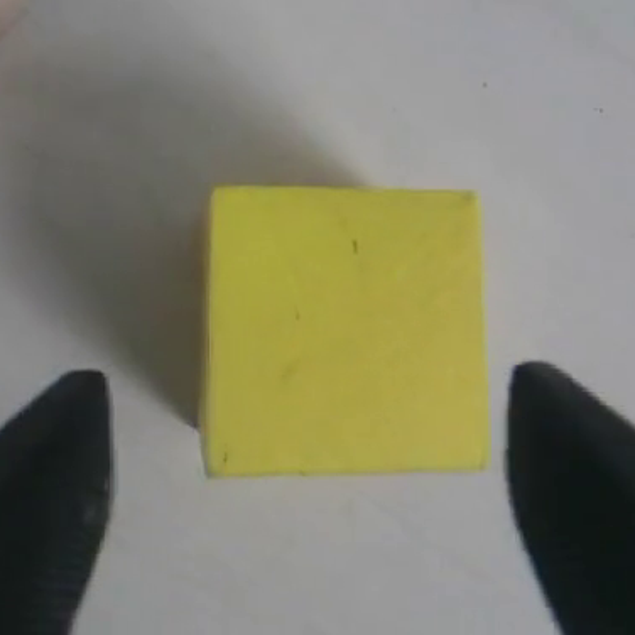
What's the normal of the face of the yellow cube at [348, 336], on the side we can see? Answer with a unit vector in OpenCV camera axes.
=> (0.17, -0.01, -0.99)
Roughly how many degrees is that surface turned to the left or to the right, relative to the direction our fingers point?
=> 8 degrees right.
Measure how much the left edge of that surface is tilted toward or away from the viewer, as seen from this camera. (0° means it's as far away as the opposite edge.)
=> 12 degrees toward.
